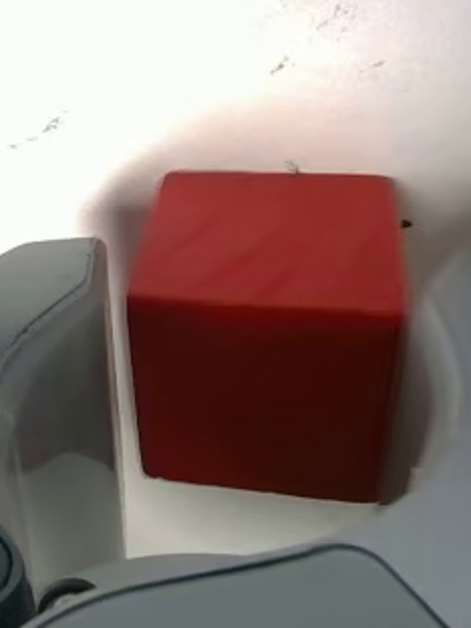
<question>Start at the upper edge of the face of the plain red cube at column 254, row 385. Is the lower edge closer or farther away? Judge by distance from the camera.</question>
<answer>farther away</answer>
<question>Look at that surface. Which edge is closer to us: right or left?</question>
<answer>right</answer>
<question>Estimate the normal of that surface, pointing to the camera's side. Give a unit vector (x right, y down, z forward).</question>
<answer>x=-0.14, y=0.46, z=-0.88</answer>
